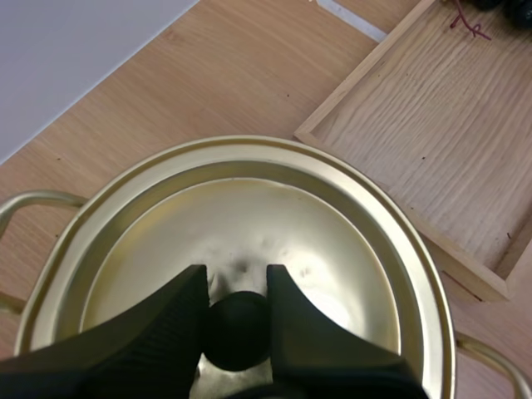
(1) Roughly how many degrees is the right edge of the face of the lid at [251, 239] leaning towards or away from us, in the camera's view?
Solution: towards by 4 degrees
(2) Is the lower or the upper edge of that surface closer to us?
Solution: lower
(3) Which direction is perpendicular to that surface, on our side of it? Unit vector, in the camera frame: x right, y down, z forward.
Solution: x=-0.02, y=-0.27, z=-0.96
